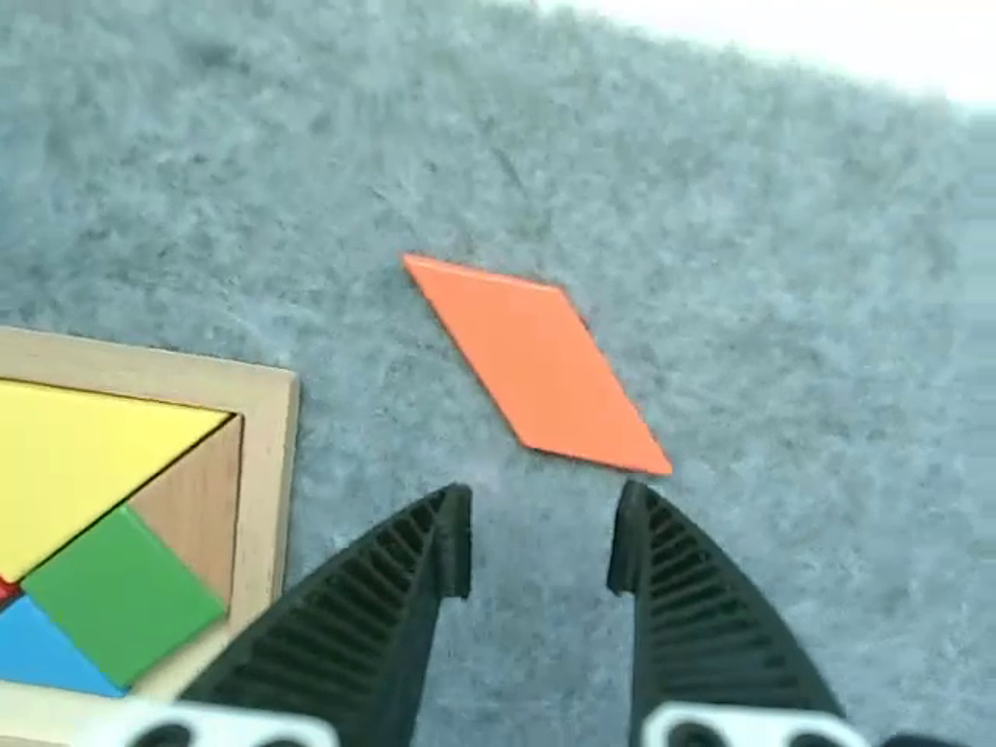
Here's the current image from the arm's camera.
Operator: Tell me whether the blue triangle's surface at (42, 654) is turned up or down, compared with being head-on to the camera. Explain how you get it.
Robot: Normal (right, down, forward): x=-0.03, y=0.22, z=-0.98
Result: down
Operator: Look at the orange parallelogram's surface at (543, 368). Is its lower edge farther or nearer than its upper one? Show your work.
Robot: Normal (right, down, forward): x=-0.03, y=0.19, z=-0.98
Result: farther
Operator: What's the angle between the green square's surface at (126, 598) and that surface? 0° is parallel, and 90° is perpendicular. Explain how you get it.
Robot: Normal (right, down, forward): x=-0.02, y=0.20, z=-0.98
Other normal: x=-0.03, y=0.19, z=-0.98
Result: 1°
